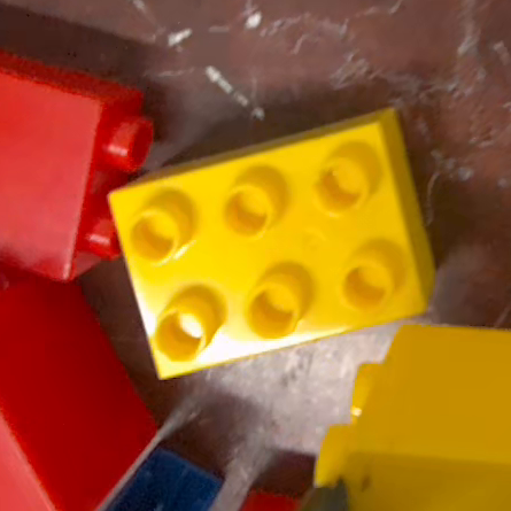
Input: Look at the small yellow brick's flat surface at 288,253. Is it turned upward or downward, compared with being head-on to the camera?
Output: down
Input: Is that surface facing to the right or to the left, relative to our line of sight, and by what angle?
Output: left by 16 degrees
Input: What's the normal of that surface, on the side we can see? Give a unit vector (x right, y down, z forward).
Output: (-0.31, 0.26, -0.92)
